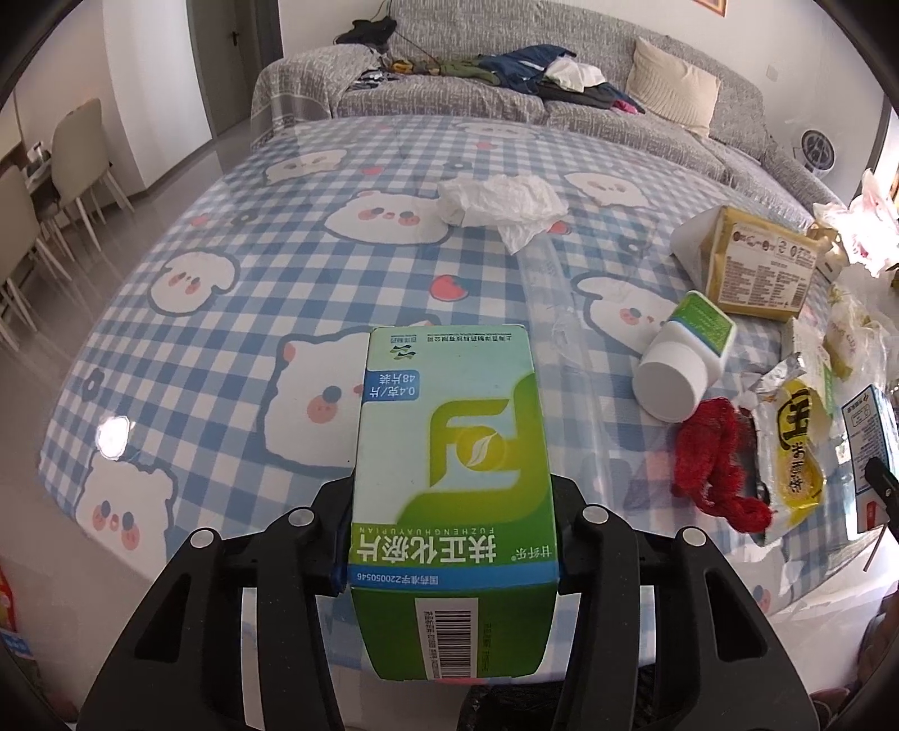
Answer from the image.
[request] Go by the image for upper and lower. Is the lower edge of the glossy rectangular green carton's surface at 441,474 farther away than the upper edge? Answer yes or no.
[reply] No.
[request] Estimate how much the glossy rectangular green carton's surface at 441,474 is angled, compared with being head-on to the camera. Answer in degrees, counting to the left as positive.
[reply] 3
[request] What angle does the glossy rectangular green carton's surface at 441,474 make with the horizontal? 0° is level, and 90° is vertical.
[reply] 3 degrees.
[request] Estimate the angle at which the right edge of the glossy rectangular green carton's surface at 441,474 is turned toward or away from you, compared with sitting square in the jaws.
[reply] Toward by 3 degrees.
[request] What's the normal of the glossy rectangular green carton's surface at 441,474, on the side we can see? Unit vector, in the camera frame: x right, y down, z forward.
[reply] (-0.02, -0.56, -0.83)
